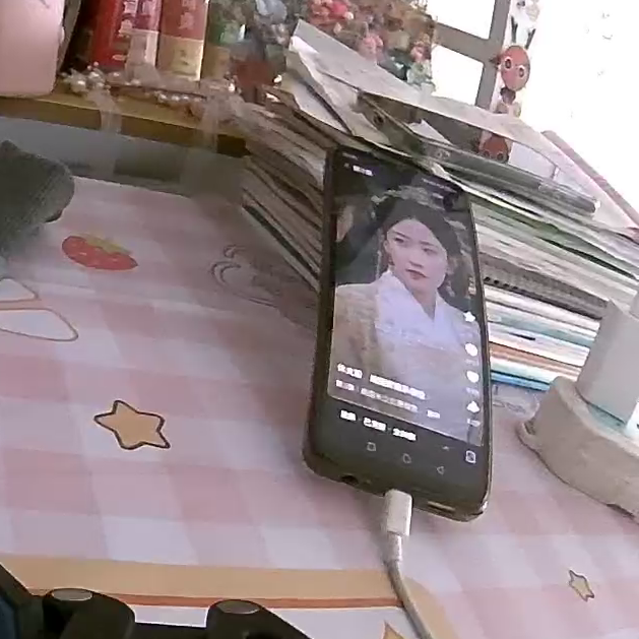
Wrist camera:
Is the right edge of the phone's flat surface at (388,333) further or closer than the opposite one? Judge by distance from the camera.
further
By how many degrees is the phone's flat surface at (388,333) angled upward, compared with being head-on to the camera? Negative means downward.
39
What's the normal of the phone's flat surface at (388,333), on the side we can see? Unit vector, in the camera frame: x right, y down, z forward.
(0.30, -0.60, -0.74)
